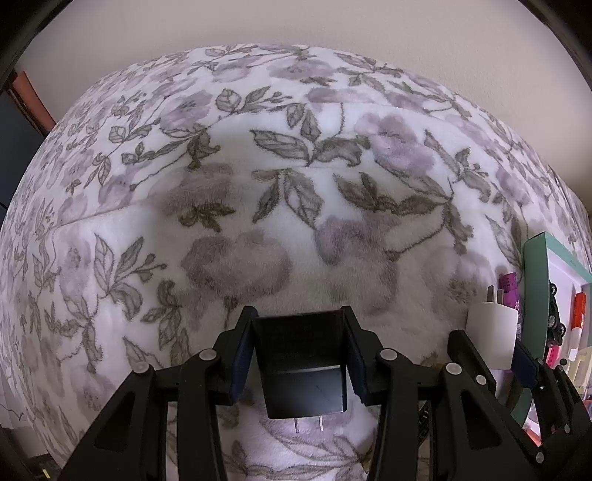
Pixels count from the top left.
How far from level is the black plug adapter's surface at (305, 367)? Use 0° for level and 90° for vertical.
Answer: 9°
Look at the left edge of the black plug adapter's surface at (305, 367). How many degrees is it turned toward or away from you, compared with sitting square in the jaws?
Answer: away by 3°
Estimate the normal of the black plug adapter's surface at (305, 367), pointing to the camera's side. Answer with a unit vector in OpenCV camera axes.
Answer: (-0.03, -0.20, -0.98)
